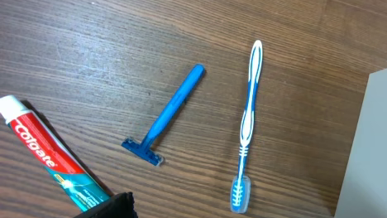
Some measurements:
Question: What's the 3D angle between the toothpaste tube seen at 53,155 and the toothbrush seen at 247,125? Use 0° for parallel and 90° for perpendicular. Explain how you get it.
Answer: Ends: upper 2,97; lower 98,206
Axis, lower to upper (right, down, forward): [-0.58, -0.81, 0.00]
Other ends: upper 259,40; lower 235,212
Other axis, lower to upper: [0.17, -0.97, 0.16]
Result: 46°.

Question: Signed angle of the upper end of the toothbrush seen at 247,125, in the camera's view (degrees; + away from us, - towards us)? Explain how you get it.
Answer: Ends: upper 259,40; lower 235,212
Axis, lower to upper (right, down, forward): [0.17, -0.97, 0.16]
Result: 9

